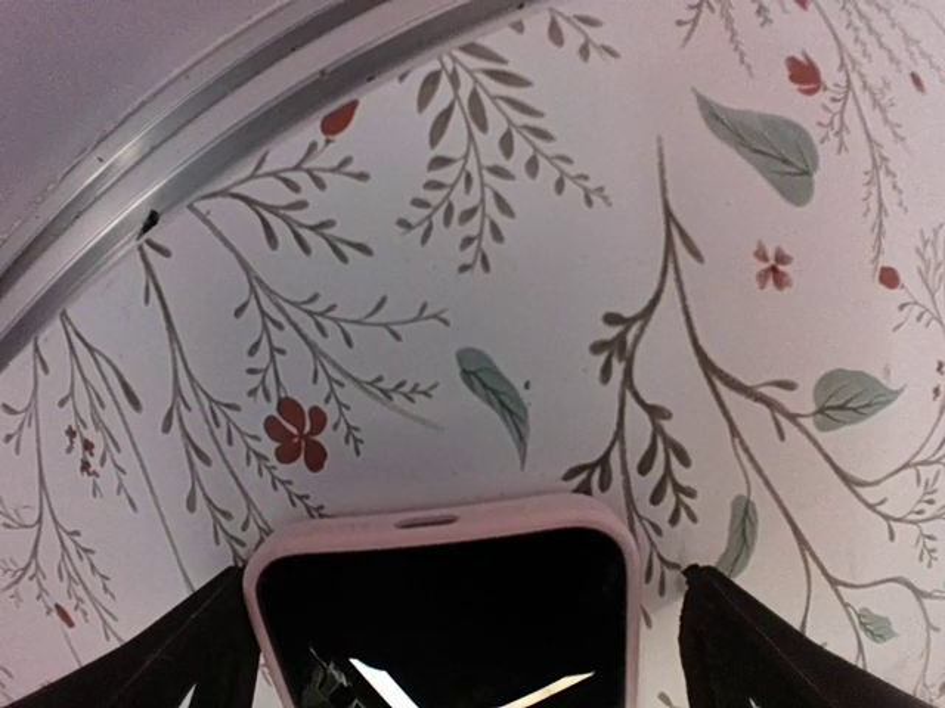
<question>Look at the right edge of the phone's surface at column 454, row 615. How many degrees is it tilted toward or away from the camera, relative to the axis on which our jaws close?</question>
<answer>1 degree away.</answer>
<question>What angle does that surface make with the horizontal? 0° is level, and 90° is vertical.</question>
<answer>1 degree.</answer>
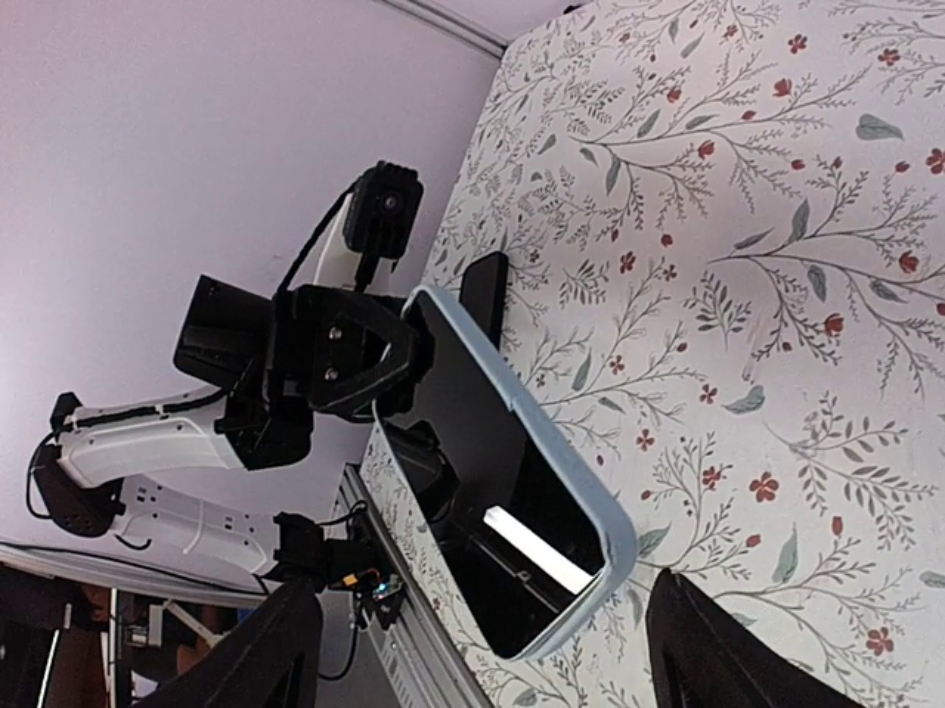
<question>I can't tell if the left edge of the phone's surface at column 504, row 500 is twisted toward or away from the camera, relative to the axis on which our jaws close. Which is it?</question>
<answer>Away.</answer>
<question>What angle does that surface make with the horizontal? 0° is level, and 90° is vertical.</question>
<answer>9 degrees.</answer>
